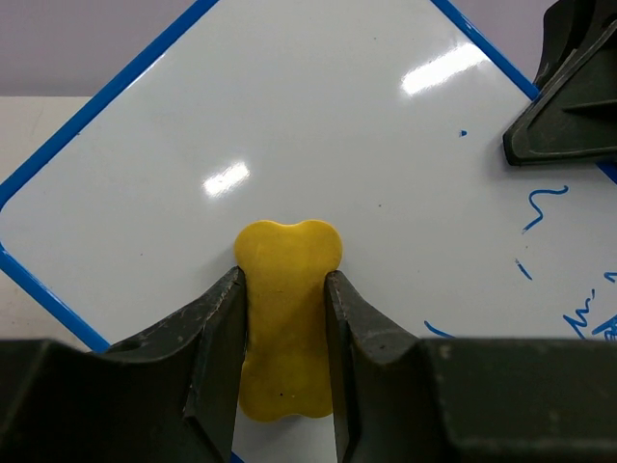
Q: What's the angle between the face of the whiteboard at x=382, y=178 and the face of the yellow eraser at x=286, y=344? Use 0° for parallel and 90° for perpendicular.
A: 5 deg
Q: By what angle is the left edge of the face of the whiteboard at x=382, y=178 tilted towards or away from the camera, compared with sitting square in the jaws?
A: towards the camera by 4 deg
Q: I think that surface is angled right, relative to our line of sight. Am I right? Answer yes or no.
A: yes
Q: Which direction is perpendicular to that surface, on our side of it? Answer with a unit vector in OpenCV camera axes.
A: x=0.09, y=-0.05, z=-0.99
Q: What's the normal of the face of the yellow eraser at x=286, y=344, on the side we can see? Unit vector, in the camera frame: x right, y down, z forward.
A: x=0.09, y=0.04, z=-1.00
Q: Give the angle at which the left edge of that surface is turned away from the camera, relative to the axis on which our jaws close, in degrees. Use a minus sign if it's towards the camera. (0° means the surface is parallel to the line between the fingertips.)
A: -4
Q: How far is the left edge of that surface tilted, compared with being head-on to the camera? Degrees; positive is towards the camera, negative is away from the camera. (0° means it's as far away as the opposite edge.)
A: 2
